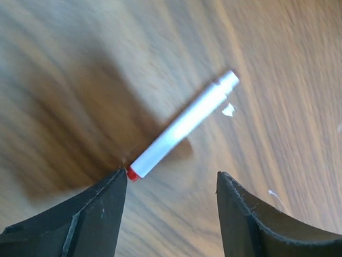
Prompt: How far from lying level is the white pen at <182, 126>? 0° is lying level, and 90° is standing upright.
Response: 3 deg.

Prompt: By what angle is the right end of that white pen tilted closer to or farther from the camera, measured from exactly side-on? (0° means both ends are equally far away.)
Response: Farther by 7 deg.

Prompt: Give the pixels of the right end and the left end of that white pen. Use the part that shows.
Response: <235, 74> and <129, 178>

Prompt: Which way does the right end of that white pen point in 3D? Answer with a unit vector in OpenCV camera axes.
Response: (0.71, -0.70, 0.08)

